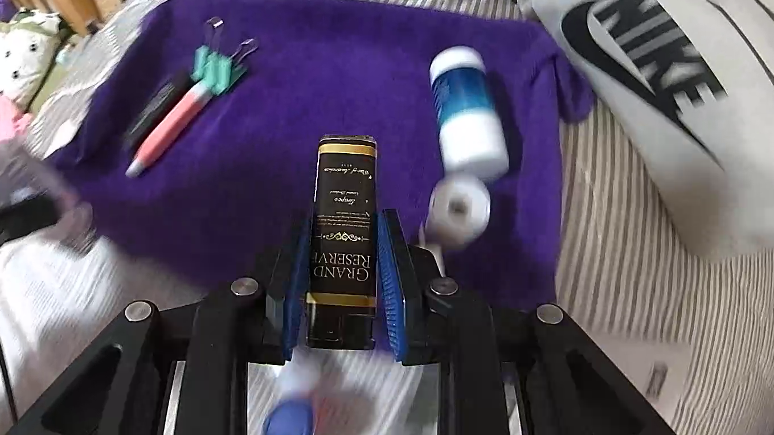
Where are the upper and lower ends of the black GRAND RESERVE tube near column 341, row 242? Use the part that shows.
column 346, row 135 and column 337, row 349
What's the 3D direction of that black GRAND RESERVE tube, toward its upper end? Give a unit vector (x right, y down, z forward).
x=-0.03, y=-0.92, z=0.39
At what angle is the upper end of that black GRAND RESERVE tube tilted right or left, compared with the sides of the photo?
right by 2 degrees
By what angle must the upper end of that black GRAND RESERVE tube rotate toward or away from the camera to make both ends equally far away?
turn it toward the camera by 21 degrees
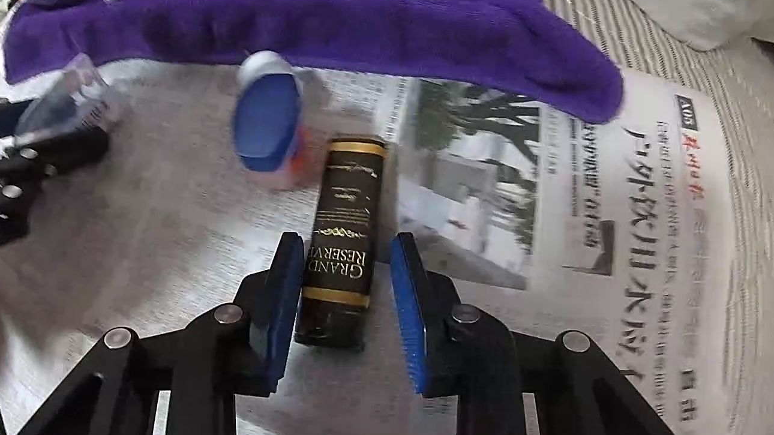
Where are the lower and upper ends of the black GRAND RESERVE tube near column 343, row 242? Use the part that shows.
column 328, row 348 and column 358, row 134
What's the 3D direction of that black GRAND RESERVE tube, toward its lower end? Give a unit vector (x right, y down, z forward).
x=-0.08, y=0.91, z=-0.40
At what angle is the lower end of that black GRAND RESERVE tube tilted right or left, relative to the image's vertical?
left by 8 degrees
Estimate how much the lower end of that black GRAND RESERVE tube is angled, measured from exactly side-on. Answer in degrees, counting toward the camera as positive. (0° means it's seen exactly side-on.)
21
